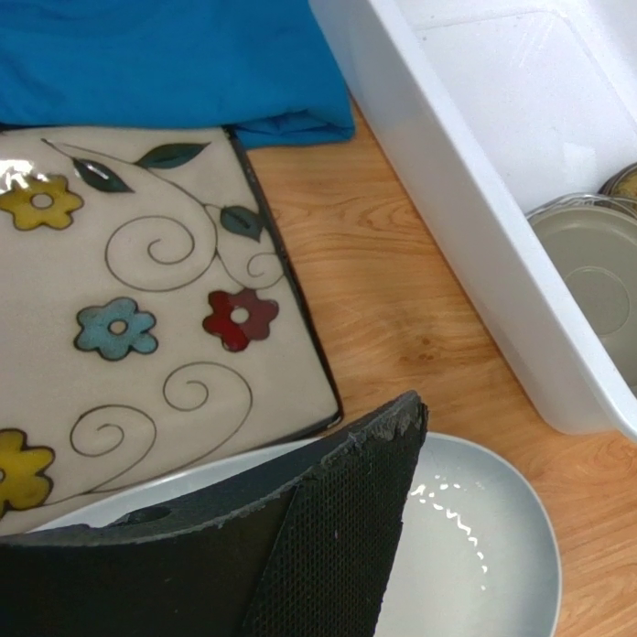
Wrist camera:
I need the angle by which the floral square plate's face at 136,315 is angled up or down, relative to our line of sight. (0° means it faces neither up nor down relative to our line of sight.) up by 19°
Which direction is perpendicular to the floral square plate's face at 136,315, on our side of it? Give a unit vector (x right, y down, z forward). (0.02, -0.31, -0.95)
